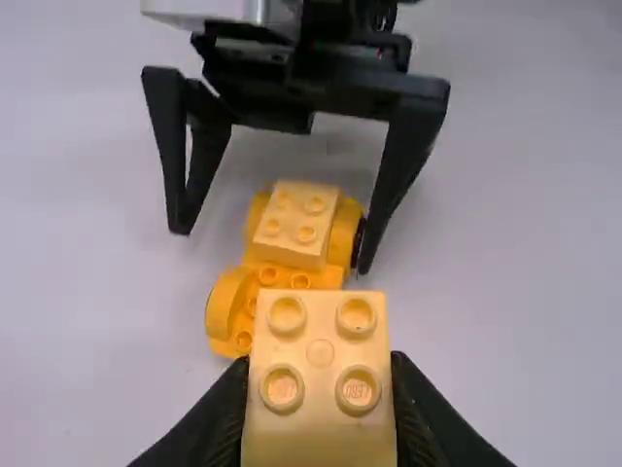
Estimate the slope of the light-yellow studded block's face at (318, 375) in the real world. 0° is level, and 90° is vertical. 6 deg
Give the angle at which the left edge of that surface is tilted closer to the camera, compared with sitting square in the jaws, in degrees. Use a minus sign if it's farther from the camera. 1
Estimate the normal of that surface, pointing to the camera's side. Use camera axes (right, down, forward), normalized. x=-0.01, y=-0.46, z=-0.89
